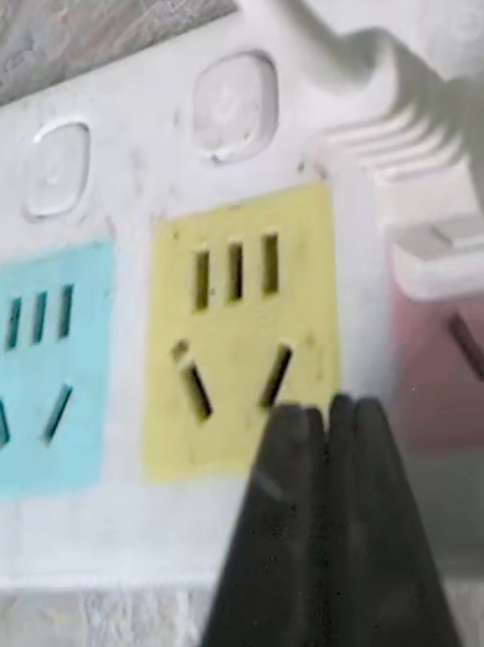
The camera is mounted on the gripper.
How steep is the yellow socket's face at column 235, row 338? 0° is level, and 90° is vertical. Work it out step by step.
Normal (right, down, forward): x=-0.59, y=-0.10, z=-0.80
Up: x=-0.61, y=-0.15, z=-0.78
Result: 3°
